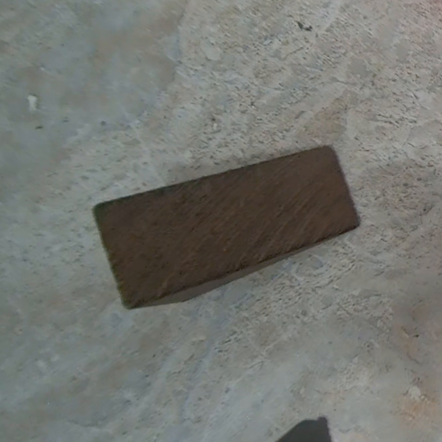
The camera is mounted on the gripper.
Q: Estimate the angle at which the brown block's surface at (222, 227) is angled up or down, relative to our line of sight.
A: up by 11 degrees
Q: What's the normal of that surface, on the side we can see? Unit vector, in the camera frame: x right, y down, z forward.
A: (-0.10, -0.20, -0.97)
